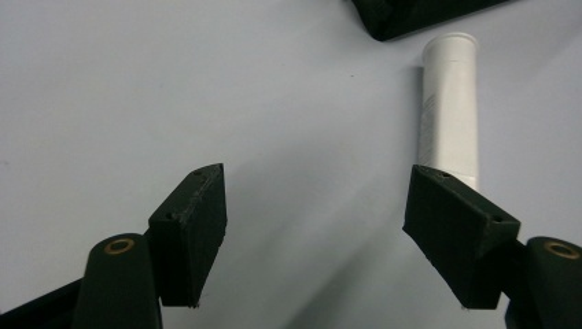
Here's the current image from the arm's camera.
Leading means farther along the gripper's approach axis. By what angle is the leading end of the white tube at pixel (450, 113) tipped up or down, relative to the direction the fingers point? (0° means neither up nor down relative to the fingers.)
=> 53 degrees up
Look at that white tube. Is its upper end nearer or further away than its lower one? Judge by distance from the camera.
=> further away
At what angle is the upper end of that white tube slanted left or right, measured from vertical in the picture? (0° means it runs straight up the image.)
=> 1 degree right
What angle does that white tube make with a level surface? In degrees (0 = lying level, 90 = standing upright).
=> 5 degrees
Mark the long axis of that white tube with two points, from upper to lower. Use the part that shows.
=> (451, 33) and (449, 188)
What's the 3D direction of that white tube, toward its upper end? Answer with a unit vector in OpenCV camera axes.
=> x=0.19, y=-0.92, z=0.34
